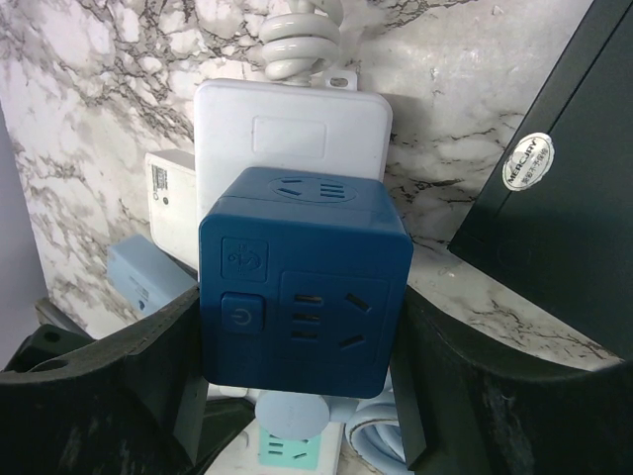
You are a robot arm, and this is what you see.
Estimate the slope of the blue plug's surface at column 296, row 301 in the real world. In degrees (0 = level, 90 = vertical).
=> 35 degrees.
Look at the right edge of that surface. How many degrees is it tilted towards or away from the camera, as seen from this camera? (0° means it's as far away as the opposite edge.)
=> 5 degrees towards.
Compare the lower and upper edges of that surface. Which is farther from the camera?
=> Lower.
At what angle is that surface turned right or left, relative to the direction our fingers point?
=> 1 degree left.
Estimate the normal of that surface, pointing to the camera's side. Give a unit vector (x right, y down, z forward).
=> (-0.03, 0.32, -0.95)
